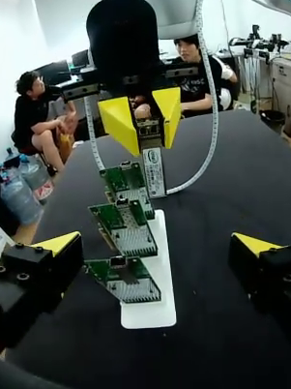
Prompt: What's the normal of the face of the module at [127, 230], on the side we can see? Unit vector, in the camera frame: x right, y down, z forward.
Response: x=0.03, y=0.66, z=-0.75

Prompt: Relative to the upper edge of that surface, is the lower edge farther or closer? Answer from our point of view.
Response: farther

